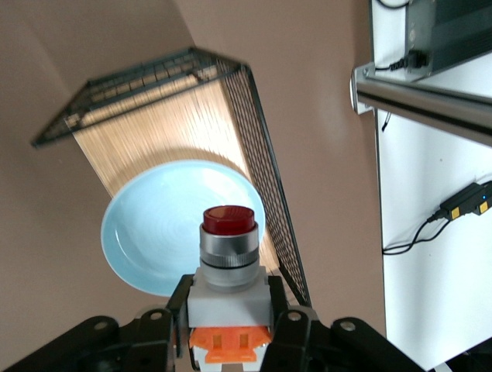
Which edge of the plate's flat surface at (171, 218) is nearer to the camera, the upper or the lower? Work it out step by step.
Normal (right, down, forward): x=0.30, y=0.44, z=-0.84
Result: upper
